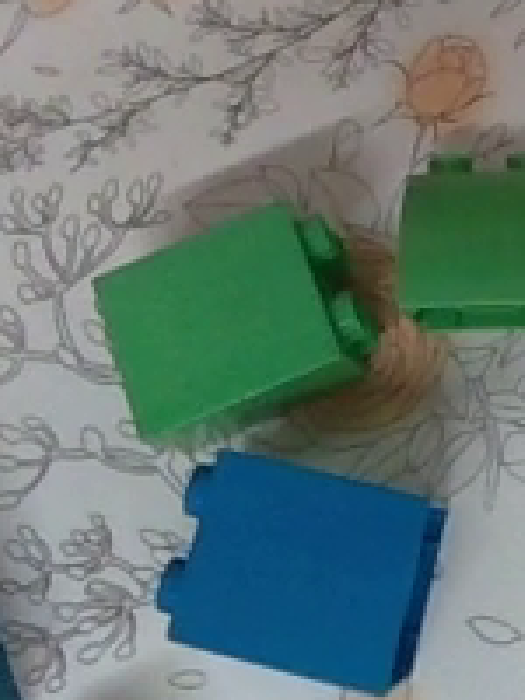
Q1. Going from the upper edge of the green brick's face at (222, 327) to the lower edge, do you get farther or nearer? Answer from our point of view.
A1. Nearer.

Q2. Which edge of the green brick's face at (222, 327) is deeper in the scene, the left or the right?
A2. Left.

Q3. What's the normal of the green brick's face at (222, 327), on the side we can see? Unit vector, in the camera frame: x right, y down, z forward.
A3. x=-0.23, y=-0.12, z=-0.96

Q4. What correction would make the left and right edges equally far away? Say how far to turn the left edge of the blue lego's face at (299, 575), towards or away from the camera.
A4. Turn it towards the camera by 12°.

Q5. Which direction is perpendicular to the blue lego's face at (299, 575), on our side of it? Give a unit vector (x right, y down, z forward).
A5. x=-0.23, y=-0.12, z=-0.97

